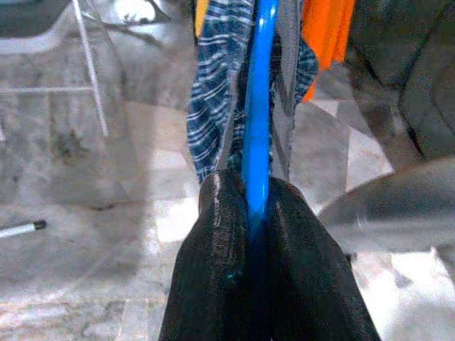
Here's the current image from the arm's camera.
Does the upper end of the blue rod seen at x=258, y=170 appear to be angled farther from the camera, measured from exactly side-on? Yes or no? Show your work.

Ends: upper x=257, y=0; lower x=259, y=340
Axis, lower to upper (right, down, forward): (0.05, -0.85, 0.53)
Result: Yes.

